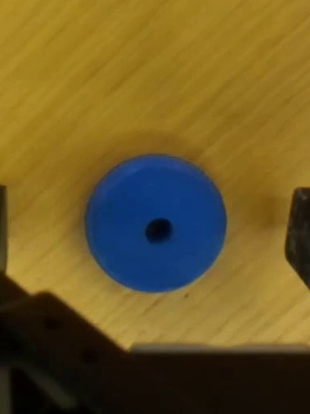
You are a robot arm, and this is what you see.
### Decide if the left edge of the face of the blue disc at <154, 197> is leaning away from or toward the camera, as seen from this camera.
Toward the camera

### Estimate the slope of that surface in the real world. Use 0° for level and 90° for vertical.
4°

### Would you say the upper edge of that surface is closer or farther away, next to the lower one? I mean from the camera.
Closer

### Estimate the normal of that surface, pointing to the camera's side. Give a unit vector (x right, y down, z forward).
(0.17, 0.30, -0.94)

